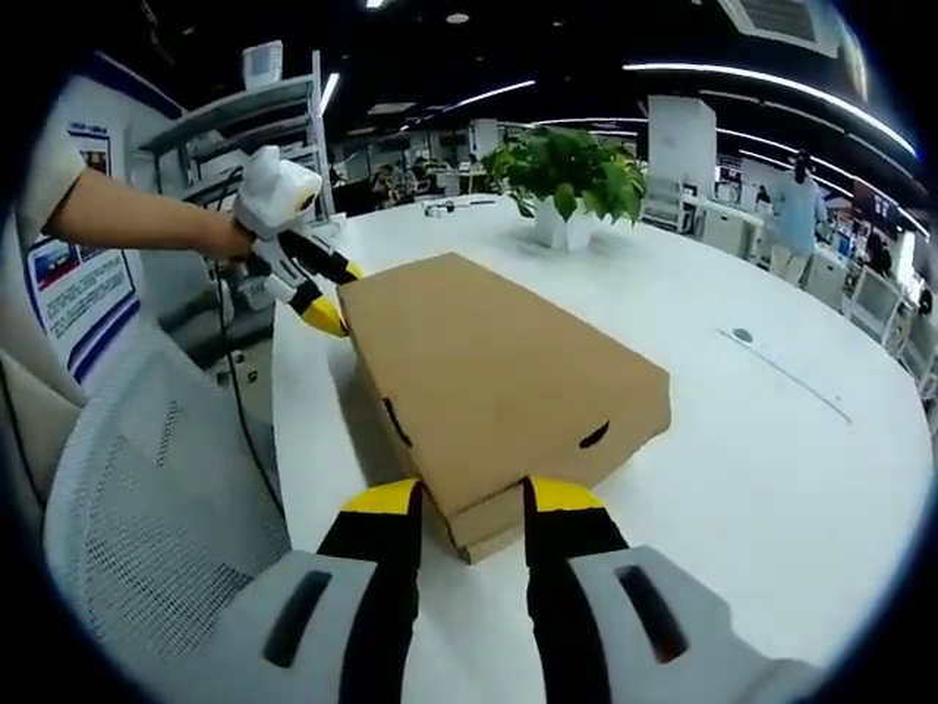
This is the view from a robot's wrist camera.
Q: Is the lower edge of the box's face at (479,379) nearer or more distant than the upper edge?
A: nearer
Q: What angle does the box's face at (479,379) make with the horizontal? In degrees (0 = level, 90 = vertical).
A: 1 deg
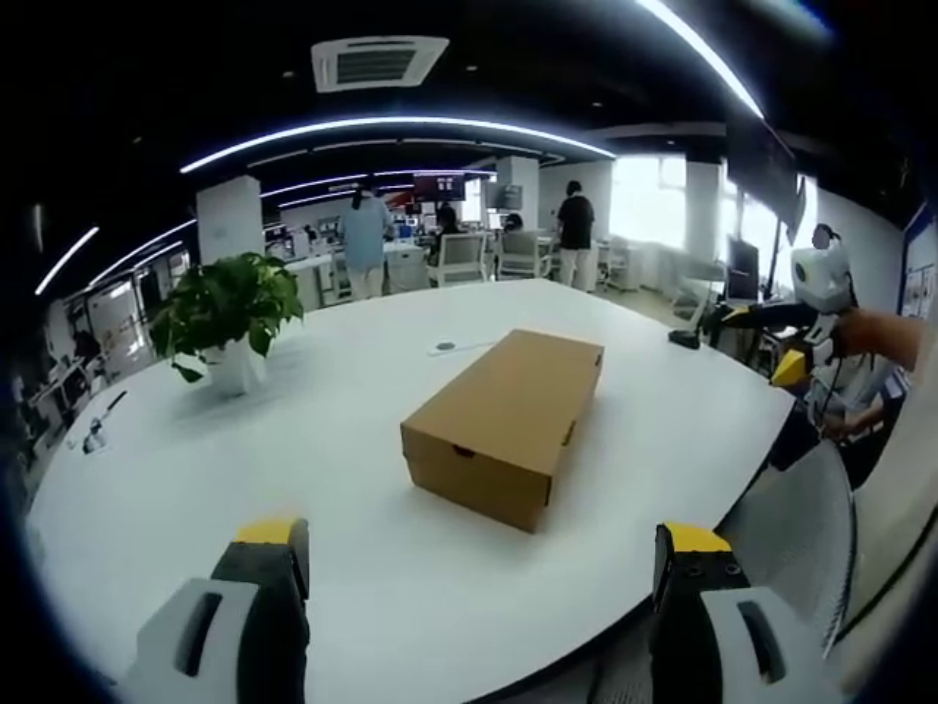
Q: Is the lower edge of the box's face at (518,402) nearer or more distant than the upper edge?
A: nearer
